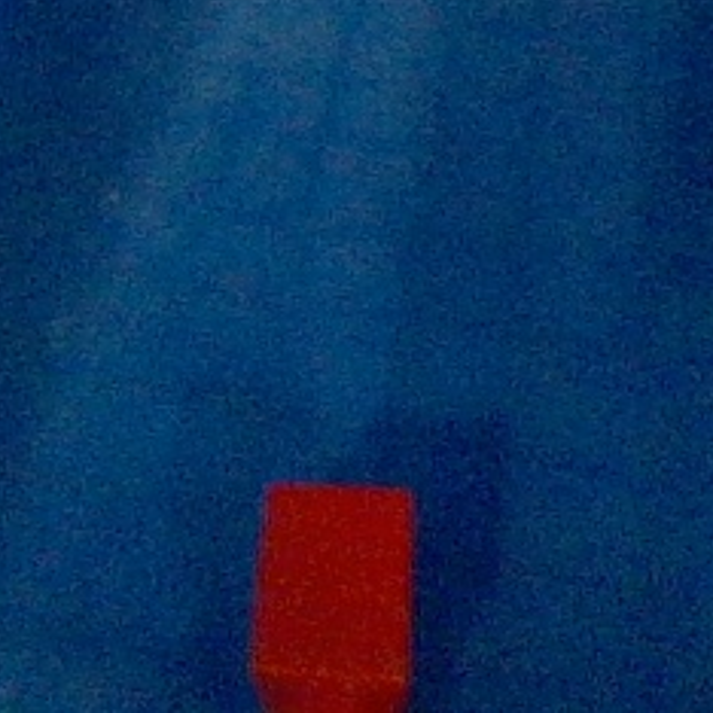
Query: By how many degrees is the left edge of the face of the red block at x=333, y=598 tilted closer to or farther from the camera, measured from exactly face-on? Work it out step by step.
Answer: Normal (right, down, forward): [-0.02, -0.56, -0.83]
Result: 2° farther
